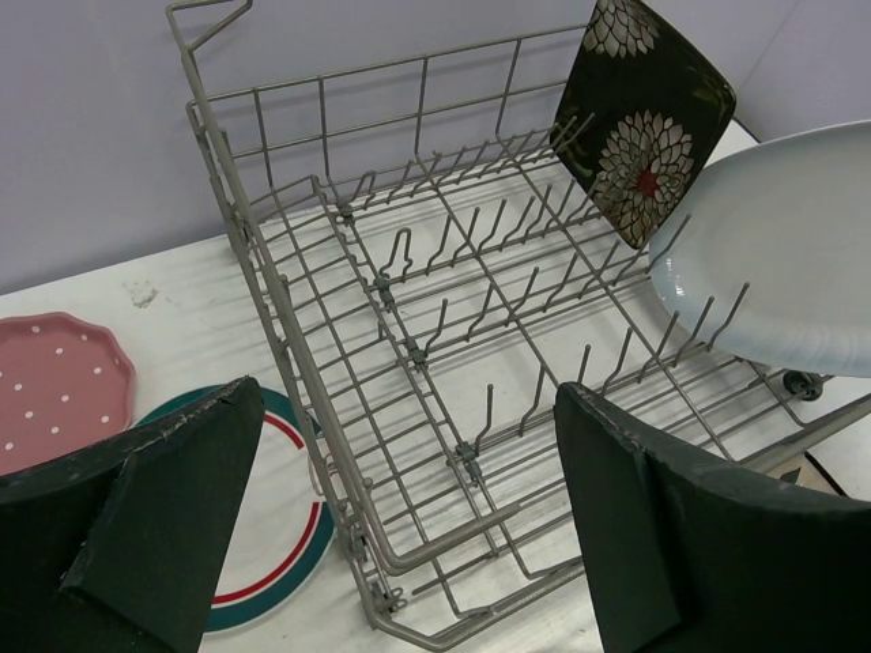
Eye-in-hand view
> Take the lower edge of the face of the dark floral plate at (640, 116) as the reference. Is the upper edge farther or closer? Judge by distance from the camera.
closer
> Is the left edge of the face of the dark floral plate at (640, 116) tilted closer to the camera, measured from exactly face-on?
no
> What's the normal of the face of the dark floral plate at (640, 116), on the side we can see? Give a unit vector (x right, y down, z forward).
[-0.91, 0.30, -0.29]
